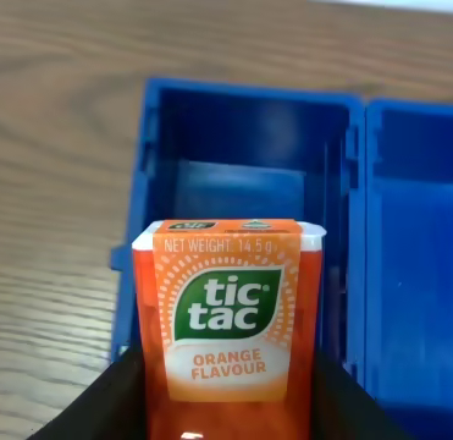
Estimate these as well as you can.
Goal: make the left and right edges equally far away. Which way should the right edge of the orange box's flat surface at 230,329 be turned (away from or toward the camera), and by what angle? Turn it away from the camera by 2 deg
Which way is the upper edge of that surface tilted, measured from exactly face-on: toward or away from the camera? Toward
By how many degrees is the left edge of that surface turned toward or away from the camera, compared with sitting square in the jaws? Toward by 1 deg
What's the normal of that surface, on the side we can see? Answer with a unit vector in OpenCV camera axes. (-0.03, 0.16, -0.99)
